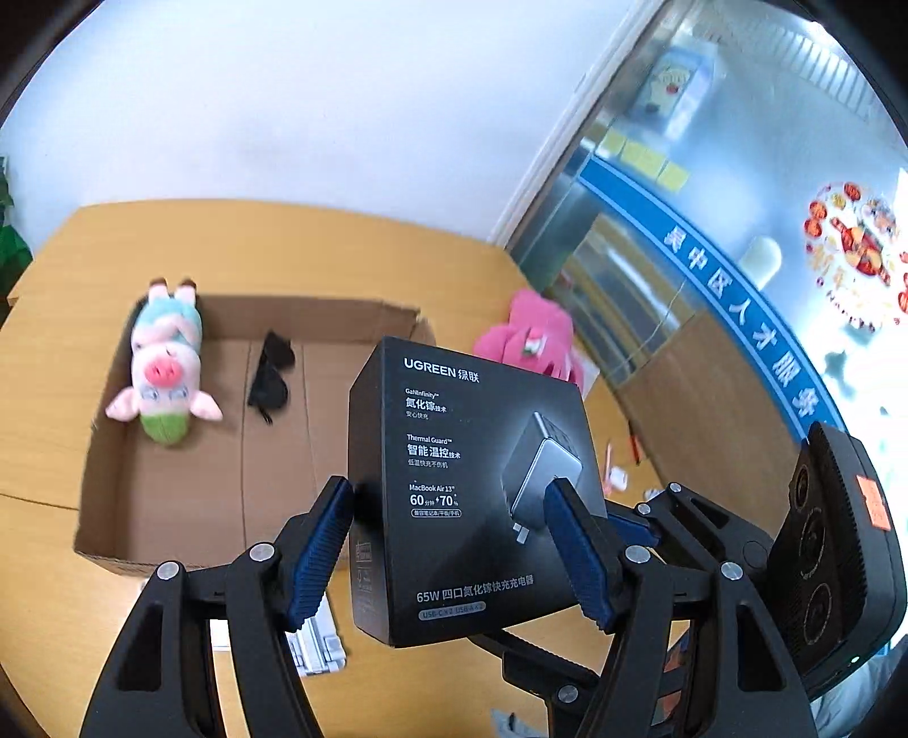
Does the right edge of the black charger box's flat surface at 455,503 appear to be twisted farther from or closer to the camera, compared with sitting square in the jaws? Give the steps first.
Normal (right, down, forward): (0.47, -0.42, -0.78)
Line between the fingertips: (1.00, 0.01, 0.02)
Result: farther
